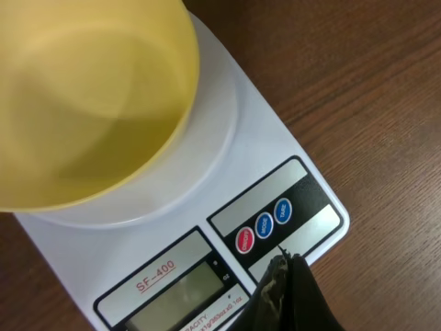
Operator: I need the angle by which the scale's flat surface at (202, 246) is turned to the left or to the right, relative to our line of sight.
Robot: 5 degrees left
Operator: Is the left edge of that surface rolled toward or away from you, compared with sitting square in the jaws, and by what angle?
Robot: 12 degrees toward
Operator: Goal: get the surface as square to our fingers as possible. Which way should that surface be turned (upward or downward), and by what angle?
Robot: turn it 33 degrees down
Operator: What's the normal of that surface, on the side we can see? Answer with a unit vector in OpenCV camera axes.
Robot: (-0.03, -0.12, -0.99)
